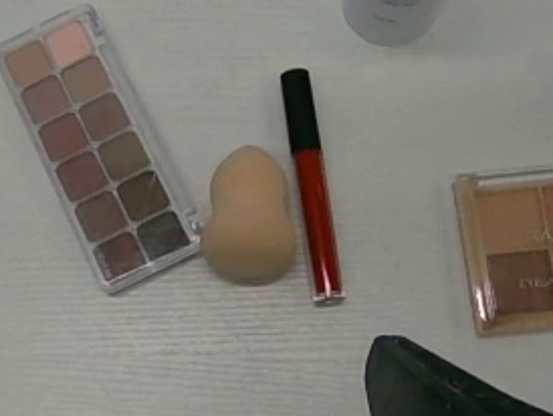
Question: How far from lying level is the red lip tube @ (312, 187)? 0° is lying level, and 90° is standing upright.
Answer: 2 degrees

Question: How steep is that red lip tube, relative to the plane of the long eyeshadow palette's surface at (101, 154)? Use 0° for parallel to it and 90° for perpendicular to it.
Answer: 2 degrees

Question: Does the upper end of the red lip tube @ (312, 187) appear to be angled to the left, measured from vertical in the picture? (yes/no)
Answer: Yes

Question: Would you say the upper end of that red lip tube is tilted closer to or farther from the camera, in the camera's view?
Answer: Farther from the camera

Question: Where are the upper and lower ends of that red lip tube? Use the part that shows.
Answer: (293, 69) and (330, 304)

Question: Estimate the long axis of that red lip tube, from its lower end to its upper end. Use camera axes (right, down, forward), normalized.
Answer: x=-0.15, y=-0.96, z=0.23

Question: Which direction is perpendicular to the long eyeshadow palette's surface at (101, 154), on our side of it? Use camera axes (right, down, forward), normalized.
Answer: x=0.01, y=-0.27, z=-0.96

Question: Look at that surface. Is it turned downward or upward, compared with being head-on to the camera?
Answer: Upward

